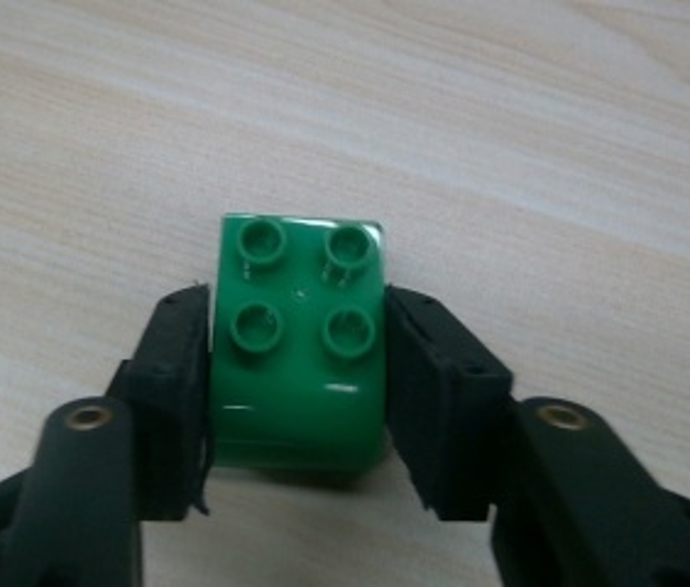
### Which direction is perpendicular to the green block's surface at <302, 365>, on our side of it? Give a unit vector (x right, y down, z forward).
(0.20, -0.25, -0.95)

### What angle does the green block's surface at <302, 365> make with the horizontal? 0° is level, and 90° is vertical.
4°

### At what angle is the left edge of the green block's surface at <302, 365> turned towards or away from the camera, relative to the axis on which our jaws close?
Towards by 1°

